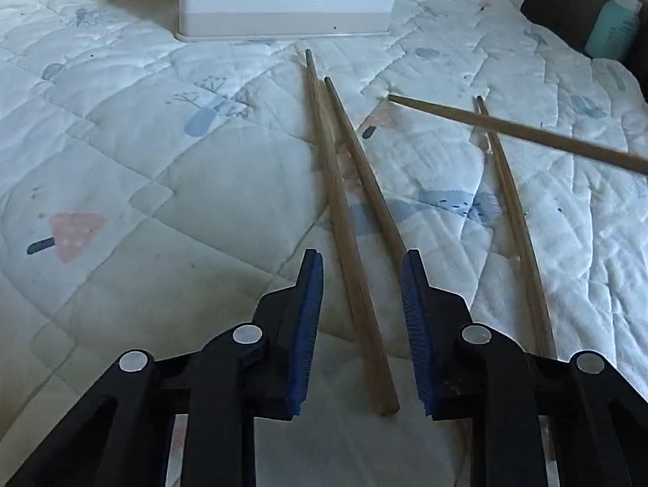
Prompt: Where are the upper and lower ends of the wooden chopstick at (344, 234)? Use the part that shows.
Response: (305, 49) and (388, 415)

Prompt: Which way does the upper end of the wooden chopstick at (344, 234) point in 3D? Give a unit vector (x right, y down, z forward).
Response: x=-0.14, y=-0.81, z=0.56

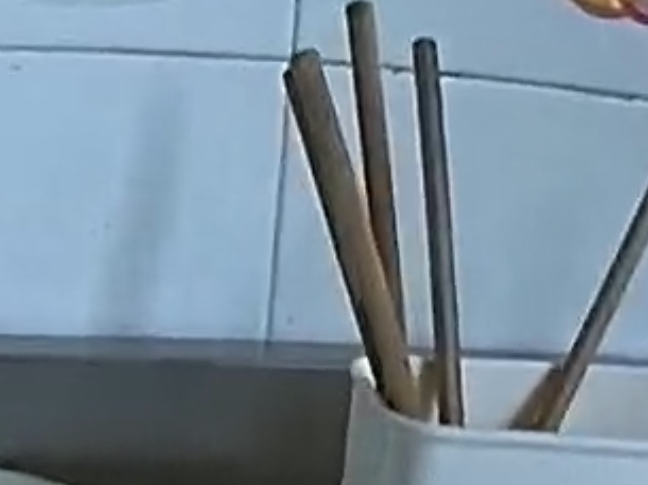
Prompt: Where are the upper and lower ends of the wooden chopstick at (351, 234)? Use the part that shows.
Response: (294, 52) and (406, 418)

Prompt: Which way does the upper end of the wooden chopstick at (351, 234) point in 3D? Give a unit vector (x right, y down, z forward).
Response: x=-0.28, y=-0.89, z=-0.37

